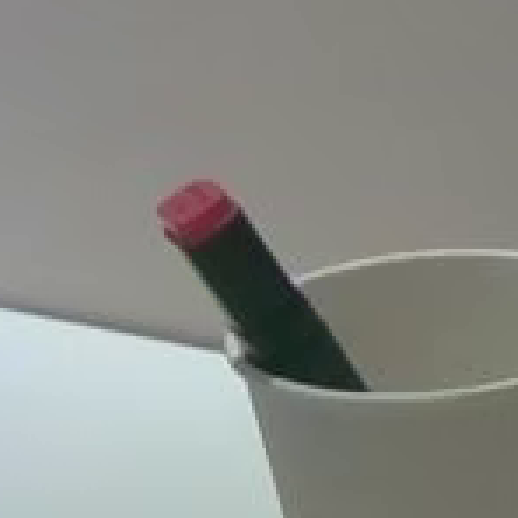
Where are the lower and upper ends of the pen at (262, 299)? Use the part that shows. (345, 402) and (175, 191)
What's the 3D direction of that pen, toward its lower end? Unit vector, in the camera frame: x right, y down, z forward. (0.52, 0.71, 0.48)
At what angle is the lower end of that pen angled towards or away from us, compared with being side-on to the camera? Away from us by 30 deg
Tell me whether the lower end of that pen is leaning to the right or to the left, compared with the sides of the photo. To the right
